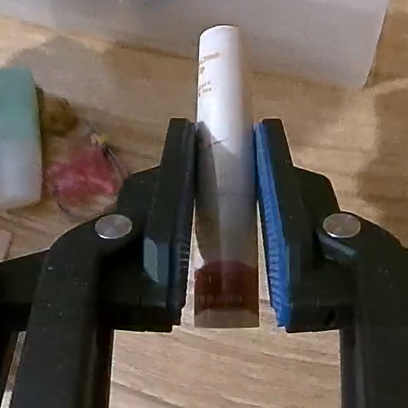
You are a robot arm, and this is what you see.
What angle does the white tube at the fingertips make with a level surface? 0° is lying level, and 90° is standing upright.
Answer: 0 degrees
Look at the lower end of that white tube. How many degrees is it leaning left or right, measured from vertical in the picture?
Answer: right by 2 degrees
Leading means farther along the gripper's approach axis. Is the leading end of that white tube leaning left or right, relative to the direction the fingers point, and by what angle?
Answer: left by 1 degree
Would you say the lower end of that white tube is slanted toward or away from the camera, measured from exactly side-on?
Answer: toward the camera
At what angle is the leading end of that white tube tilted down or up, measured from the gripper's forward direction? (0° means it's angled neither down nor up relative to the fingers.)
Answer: up by 30 degrees
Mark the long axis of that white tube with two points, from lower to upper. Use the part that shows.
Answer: (230, 327) and (221, 25)
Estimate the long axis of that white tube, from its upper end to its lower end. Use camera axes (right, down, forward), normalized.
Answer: [0.00, 0.92, -0.39]
